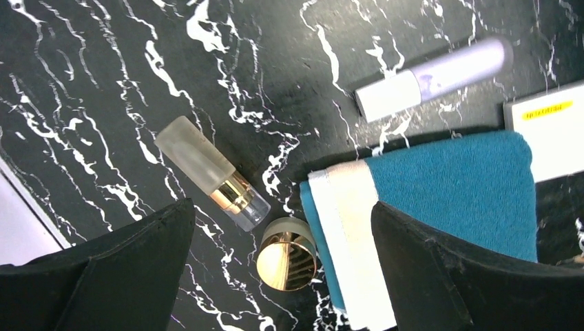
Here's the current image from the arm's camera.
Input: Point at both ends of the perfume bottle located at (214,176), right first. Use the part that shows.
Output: (261,221) and (165,127)
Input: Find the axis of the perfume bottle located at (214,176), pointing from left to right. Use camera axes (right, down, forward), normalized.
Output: [0.67, 0.71, 0.21]
